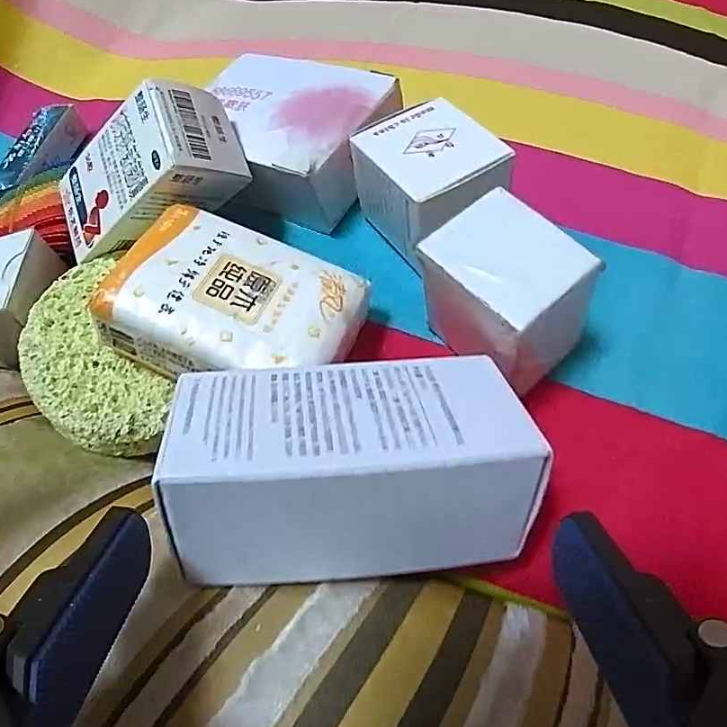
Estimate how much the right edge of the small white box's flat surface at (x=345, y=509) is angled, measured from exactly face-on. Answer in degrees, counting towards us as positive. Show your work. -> Normal (right, down, forward): [0.12, 0.47, -0.87]
Result: -7
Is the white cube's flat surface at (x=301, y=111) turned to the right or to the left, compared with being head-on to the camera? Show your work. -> Normal (right, down, forward): [-0.15, -0.43, -0.89]
Result: Left
